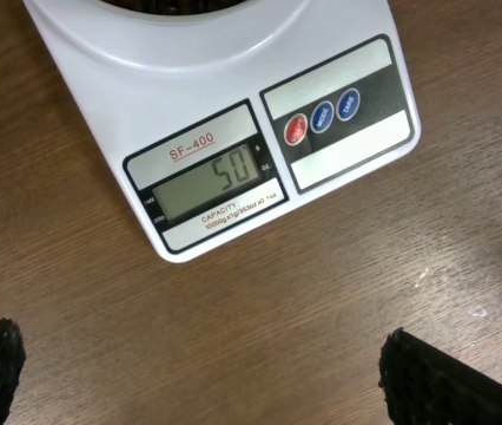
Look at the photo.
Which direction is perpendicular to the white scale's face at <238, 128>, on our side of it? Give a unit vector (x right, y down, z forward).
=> (0.24, 0.27, -0.93)
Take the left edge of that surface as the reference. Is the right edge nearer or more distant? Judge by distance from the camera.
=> More distant
